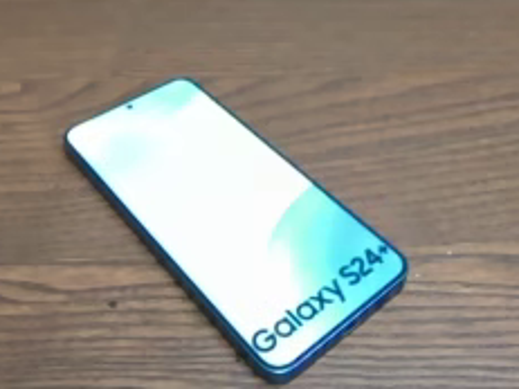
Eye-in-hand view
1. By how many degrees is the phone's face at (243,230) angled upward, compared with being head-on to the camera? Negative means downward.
41
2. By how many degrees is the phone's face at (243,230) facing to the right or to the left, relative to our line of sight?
0 degrees
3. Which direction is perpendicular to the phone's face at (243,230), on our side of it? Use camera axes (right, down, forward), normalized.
x=0.02, y=-0.69, z=-0.73
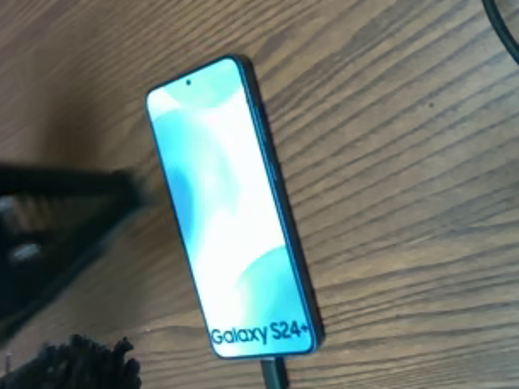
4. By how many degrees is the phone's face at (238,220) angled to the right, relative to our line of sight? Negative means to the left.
-43
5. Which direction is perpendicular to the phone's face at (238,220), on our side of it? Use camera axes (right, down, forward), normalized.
x=-0.64, y=0.17, z=-0.75
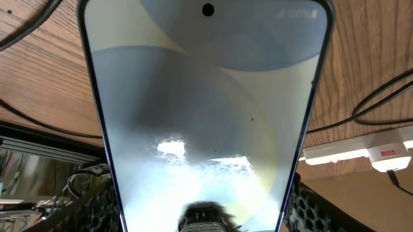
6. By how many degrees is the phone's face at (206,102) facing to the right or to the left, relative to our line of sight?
0 degrees
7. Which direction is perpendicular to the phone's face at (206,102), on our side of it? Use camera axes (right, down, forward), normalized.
x=0.01, y=0.42, z=-0.91
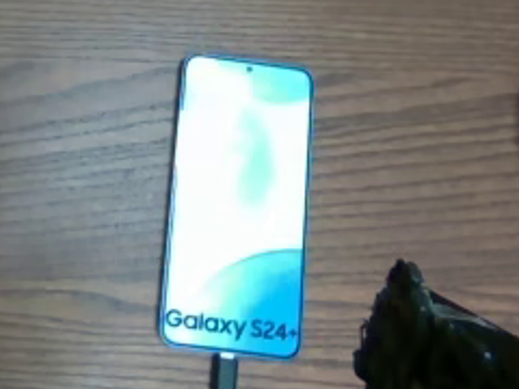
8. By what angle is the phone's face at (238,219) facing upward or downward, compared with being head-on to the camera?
Upward by 1 degree
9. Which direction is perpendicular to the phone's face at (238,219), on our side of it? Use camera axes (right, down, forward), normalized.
x=0.32, y=-0.05, z=-0.95
